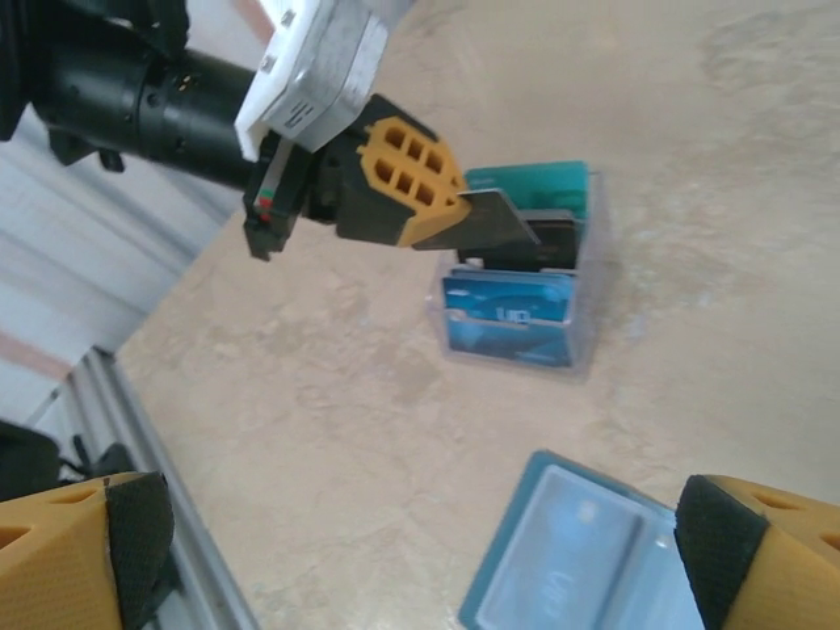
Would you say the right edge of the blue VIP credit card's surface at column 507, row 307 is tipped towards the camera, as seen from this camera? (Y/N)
Y
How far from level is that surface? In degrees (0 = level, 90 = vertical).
45 degrees
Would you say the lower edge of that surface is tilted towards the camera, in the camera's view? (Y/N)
N
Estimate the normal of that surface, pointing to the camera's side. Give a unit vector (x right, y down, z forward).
[-0.61, 0.25, -0.75]
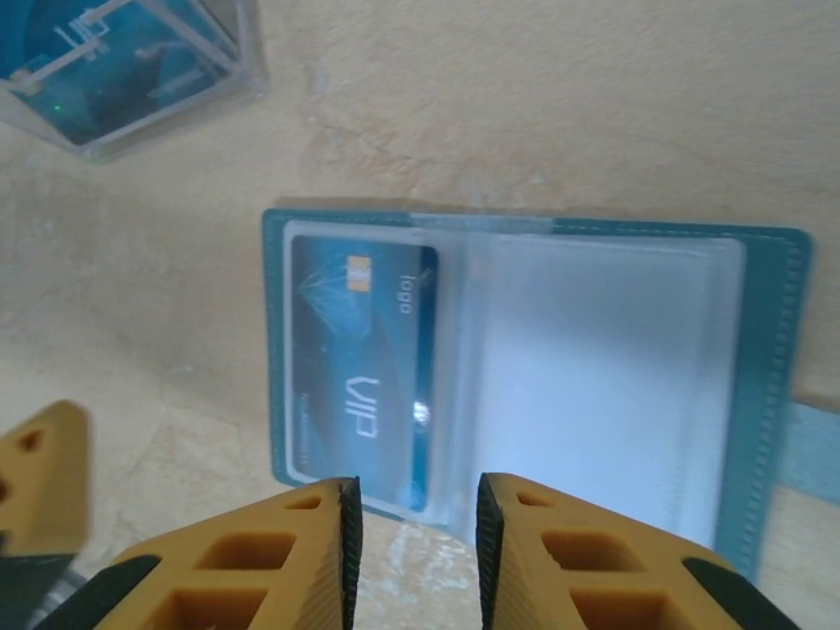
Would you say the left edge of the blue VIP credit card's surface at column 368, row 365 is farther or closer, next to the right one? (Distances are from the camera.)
Farther
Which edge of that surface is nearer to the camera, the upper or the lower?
The upper edge
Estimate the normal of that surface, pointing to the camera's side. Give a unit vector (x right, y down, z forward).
[-0.45, 0.18, -0.87]
